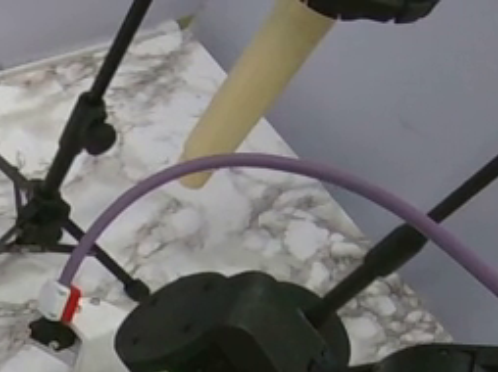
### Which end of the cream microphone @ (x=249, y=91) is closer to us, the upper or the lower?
upper

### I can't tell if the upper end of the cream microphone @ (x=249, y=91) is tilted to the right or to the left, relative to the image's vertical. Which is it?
right

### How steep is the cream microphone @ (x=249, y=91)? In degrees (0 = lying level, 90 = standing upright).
86 degrees

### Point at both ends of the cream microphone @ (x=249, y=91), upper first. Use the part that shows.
(x=317, y=6) and (x=190, y=165)

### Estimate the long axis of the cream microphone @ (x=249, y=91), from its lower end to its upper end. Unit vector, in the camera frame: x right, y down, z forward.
x=0.54, y=-0.59, z=-0.60

